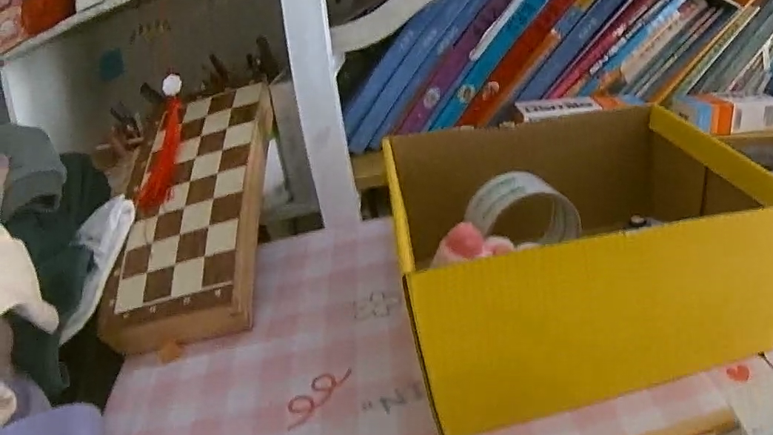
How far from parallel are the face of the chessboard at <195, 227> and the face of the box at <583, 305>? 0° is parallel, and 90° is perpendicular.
66 deg
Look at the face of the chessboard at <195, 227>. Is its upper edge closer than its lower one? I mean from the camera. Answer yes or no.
no
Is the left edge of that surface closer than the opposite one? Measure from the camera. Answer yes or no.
no
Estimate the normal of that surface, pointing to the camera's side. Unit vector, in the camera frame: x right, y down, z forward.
(-0.17, -0.61, -0.77)
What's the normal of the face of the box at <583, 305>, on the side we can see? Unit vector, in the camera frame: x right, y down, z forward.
(0.07, 0.44, -0.90)
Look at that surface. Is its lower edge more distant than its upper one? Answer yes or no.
yes
